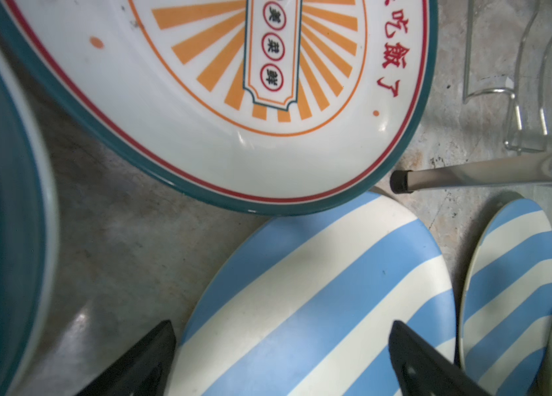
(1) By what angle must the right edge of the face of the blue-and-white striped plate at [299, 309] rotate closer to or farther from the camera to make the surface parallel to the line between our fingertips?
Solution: Turn it closer to the camera by 27 degrees
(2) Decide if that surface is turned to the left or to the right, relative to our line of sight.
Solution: Right
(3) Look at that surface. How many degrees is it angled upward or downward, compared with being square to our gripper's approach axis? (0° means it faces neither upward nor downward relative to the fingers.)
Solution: Up by 24 degrees
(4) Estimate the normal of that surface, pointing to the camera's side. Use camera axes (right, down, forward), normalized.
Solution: x=0.43, y=0.02, z=-0.90
